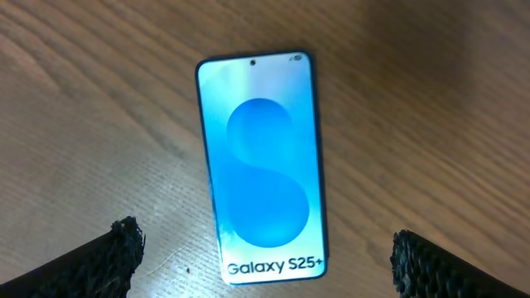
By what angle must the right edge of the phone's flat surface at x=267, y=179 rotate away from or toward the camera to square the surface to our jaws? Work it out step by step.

Normal (right, down, forward): x=-0.01, y=0.17, z=-0.98
Line between the fingertips: x=1.00, y=0.01, z=-0.01
Result: 0°

